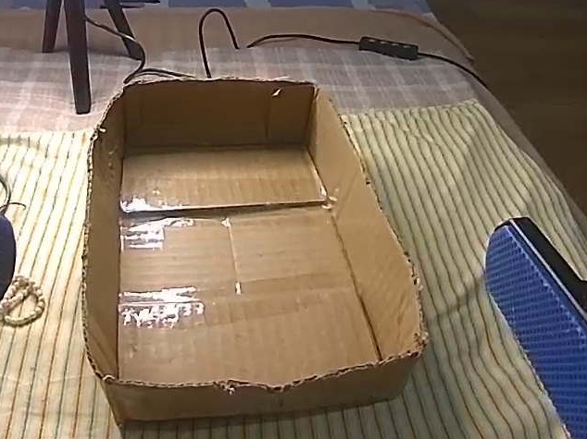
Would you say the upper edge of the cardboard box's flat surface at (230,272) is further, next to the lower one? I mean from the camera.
Yes.
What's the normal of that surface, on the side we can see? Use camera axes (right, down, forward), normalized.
(0.10, -0.69, -0.71)
